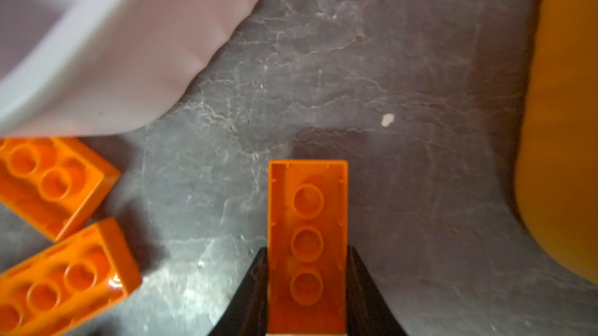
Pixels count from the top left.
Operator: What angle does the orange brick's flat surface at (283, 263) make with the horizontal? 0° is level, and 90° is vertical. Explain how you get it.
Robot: Normal (right, down, forward): x=-0.03, y=0.03, z=-1.00
Up: x=0.03, y=0.08, z=-1.00
Result: 5°
